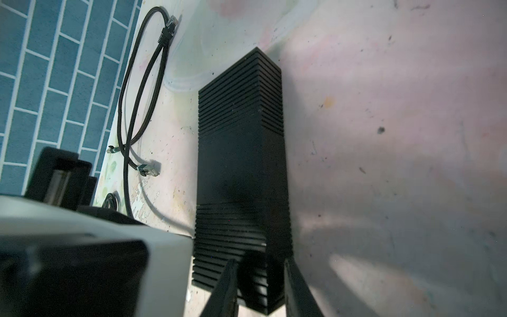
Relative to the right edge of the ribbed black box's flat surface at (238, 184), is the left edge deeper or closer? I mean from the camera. deeper
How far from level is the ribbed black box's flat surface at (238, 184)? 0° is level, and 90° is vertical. 3 degrees
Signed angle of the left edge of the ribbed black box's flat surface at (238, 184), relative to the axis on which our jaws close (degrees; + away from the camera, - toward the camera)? 37
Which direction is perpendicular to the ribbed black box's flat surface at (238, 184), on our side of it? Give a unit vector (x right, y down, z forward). [-0.61, -0.18, -0.77]
